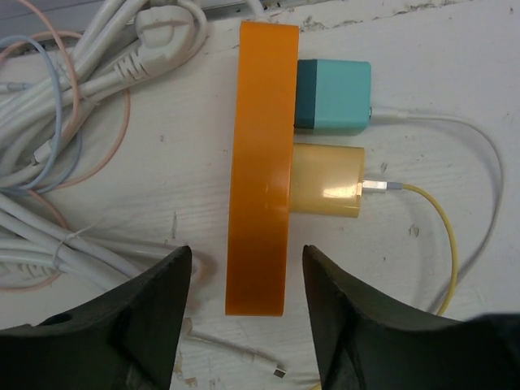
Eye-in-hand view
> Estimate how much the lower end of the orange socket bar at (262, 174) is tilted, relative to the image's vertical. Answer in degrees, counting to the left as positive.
3
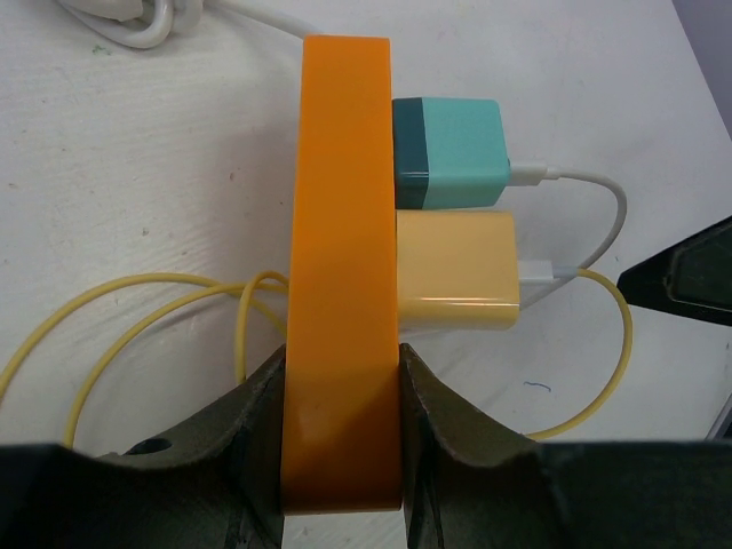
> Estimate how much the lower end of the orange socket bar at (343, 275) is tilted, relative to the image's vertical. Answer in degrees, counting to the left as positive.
2
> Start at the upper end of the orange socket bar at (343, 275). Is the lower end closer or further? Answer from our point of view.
Closer
